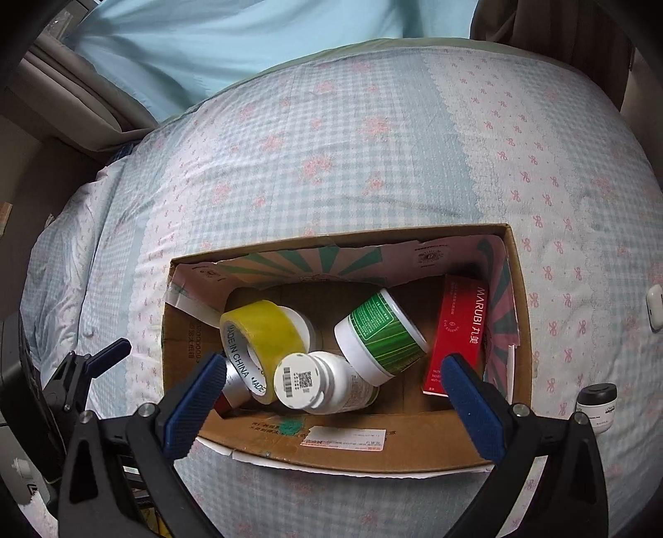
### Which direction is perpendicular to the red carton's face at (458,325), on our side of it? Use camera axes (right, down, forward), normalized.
[-0.29, -0.28, -0.92]

